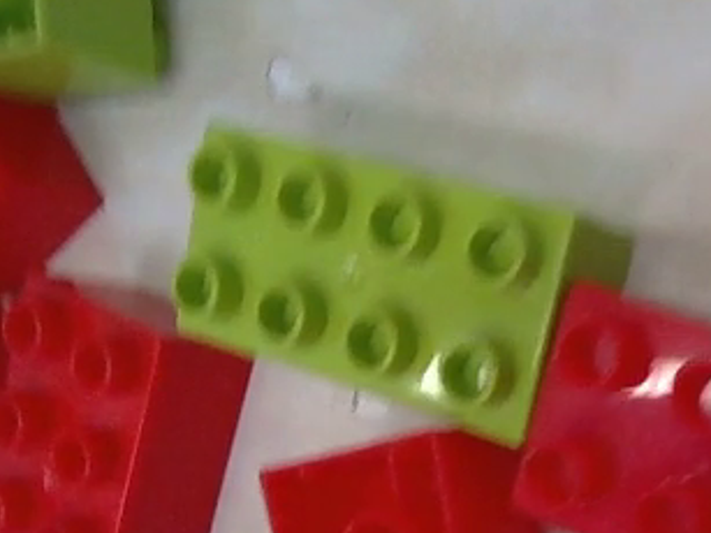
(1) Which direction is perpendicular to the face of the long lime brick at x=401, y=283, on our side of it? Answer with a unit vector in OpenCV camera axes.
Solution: (-0.64, -0.13, -0.75)
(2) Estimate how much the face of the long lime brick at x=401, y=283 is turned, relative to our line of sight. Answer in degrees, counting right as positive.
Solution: -38
